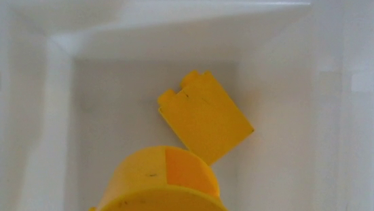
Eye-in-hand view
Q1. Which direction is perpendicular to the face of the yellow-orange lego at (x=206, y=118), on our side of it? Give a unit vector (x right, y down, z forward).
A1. x=0.05, y=-0.04, z=-1.00

